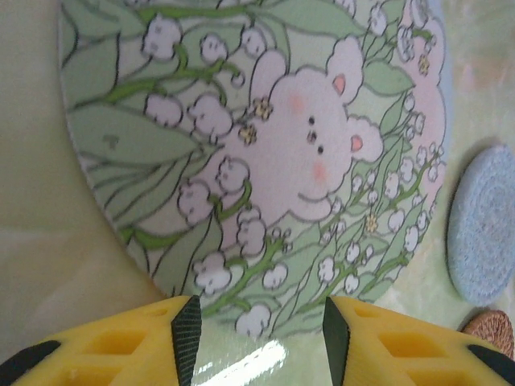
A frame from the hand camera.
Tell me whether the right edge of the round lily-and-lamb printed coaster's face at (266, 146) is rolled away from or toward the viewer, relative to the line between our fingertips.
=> Away
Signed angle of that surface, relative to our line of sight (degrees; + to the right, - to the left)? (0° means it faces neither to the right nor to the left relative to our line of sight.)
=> 35
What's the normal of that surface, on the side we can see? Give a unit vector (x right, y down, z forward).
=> (0.55, 0.07, -0.83)
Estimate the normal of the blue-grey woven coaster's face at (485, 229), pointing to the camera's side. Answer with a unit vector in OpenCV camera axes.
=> (0.55, 0.08, -0.83)
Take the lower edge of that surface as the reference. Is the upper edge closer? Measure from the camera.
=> Yes
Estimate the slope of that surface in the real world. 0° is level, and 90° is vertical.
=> 1°
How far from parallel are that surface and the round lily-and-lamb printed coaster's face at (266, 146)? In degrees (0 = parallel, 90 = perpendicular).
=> 1°
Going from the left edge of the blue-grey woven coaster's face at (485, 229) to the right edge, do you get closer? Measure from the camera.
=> No
